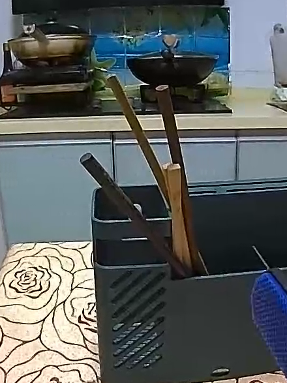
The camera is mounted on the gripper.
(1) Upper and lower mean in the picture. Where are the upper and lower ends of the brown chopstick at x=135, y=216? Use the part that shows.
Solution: x=82, y=155 and x=187, y=277
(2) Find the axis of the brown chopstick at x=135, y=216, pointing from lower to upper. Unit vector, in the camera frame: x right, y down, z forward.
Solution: (-0.49, -0.62, -0.61)
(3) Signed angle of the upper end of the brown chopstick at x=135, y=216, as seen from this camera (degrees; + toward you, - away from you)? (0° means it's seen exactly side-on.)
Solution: 41
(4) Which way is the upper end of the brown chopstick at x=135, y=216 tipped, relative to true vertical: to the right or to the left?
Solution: Left.
